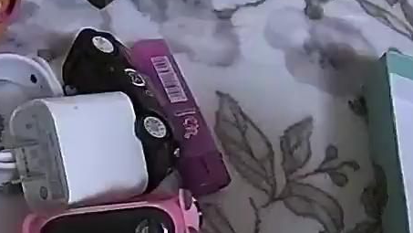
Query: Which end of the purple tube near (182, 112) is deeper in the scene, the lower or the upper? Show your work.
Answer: Ends: upper (144, 35); lower (216, 191)
Axis, lower to upper (right, down, forward): [-0.39, -0.81, 0.43]
Result: upper
